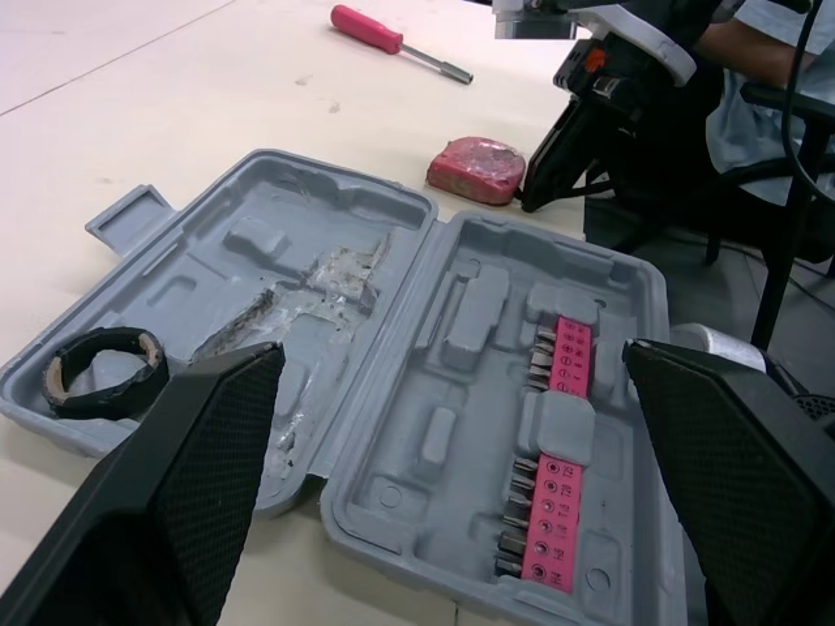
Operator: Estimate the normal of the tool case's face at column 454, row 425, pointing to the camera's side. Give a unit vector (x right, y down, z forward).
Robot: (0.15, -0.69, -0.71)
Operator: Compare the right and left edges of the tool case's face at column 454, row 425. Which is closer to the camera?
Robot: The left edge.
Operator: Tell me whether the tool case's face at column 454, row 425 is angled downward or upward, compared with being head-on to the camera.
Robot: Upward.
